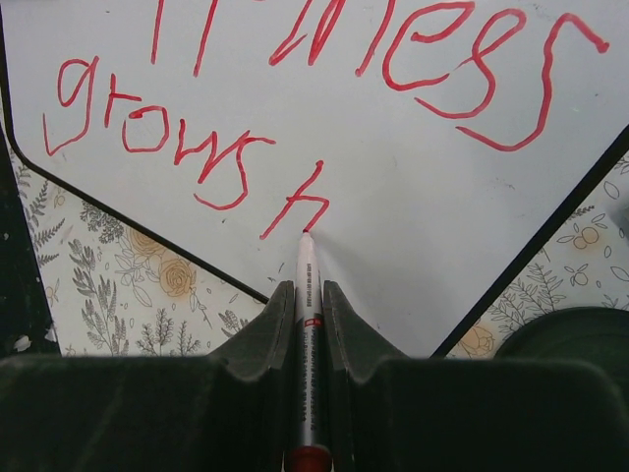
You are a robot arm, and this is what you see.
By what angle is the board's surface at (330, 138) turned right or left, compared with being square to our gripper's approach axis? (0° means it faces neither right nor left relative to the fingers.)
20 degrees left.

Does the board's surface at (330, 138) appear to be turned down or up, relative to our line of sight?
Down.

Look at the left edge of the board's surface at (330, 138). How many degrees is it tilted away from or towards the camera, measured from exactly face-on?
18 degrees away from the camera.

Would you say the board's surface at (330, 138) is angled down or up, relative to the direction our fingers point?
Up.

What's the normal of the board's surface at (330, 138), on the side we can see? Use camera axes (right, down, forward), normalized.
(-0.33, 0.43, -0.84)

